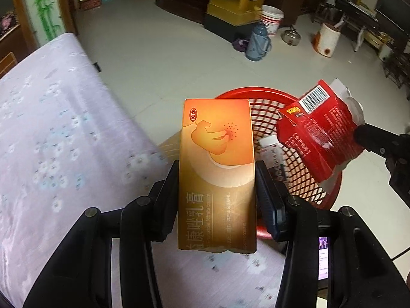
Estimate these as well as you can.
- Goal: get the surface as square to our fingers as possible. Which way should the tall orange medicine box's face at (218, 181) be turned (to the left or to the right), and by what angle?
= Turn it left by 4 degrees
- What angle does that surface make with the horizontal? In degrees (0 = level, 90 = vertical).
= 8 degrees
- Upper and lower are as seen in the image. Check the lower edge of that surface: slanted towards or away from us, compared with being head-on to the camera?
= Towards
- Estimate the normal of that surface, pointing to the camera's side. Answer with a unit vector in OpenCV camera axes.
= (-0.01, -0.29, -0.96)
